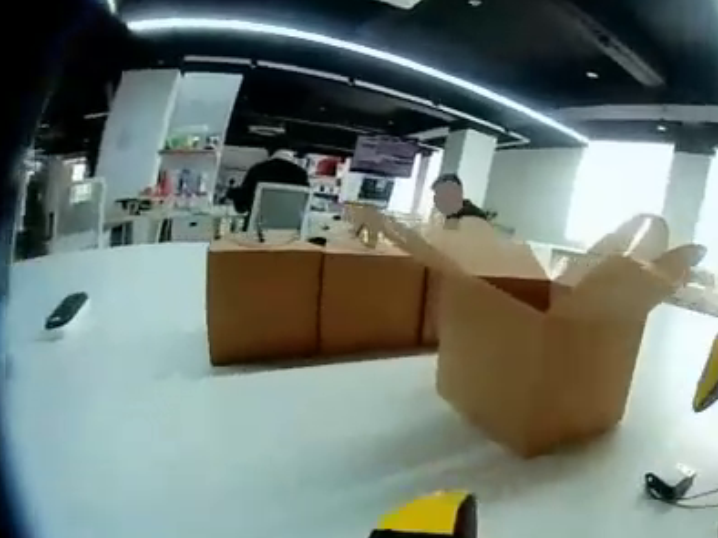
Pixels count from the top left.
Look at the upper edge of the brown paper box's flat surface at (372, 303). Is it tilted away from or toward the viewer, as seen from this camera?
toward
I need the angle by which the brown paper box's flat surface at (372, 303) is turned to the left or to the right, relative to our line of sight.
right by 21 degrees
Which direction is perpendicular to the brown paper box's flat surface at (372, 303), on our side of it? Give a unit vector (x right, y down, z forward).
[0.30, 0.17, -0.94]
